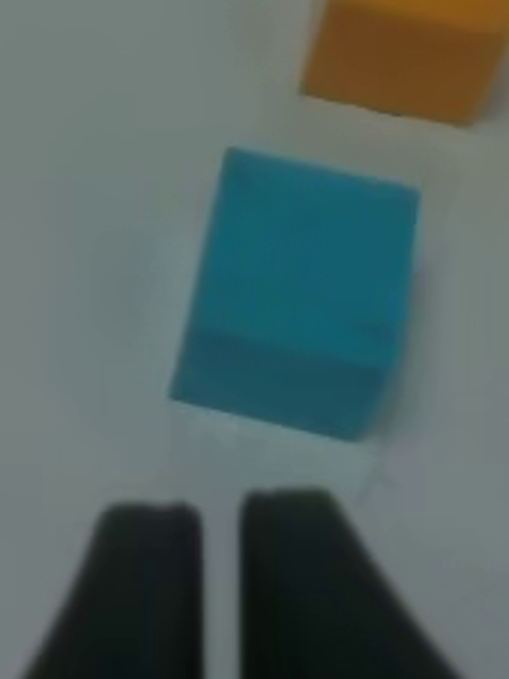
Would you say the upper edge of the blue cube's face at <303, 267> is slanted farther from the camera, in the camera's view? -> Yep
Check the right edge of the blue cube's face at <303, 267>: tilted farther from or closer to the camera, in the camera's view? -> Farther
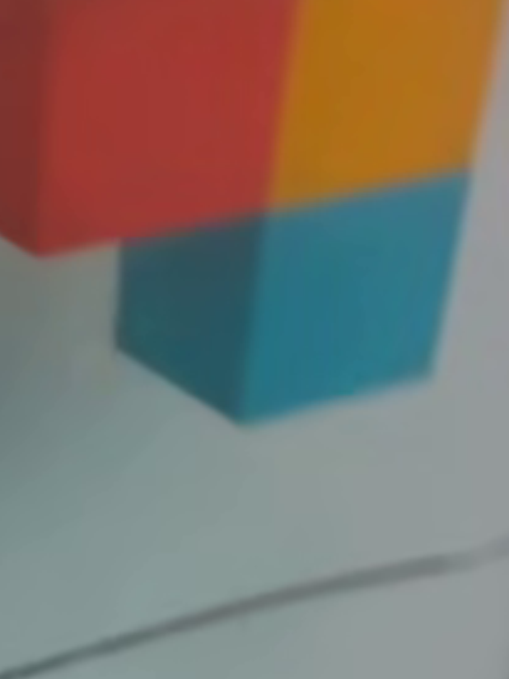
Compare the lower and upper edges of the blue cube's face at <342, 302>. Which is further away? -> Lower
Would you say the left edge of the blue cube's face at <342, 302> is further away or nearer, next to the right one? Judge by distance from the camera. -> Nearer
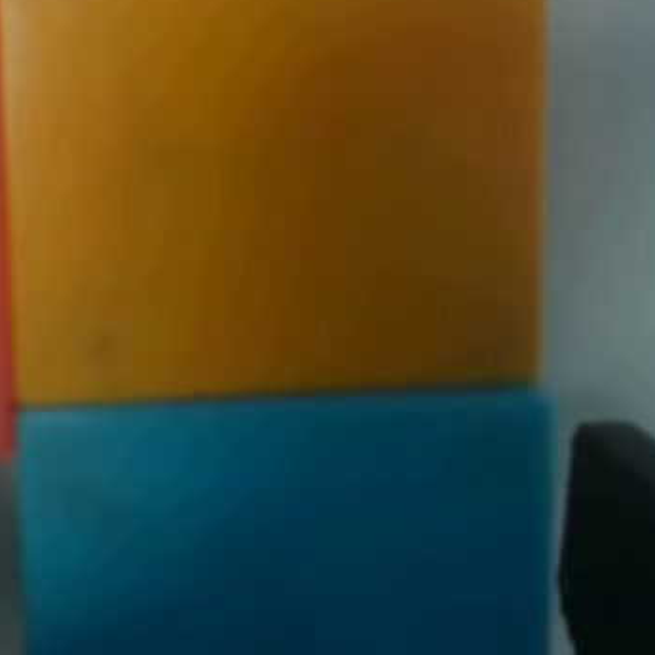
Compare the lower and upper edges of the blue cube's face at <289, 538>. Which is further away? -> Lower
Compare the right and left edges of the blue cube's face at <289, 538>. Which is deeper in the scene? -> Right
